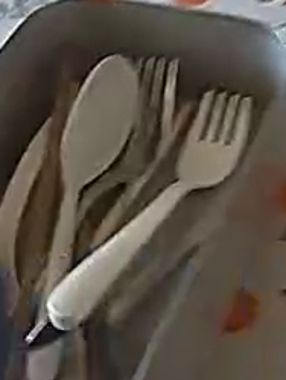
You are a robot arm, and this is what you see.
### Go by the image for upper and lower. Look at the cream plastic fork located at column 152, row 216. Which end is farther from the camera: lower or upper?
upper

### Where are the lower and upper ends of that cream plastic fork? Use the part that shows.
column 50, row 327 and column 253, row 103

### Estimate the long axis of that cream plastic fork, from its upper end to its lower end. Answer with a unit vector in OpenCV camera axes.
[-0.42, 0.44, -0.79]

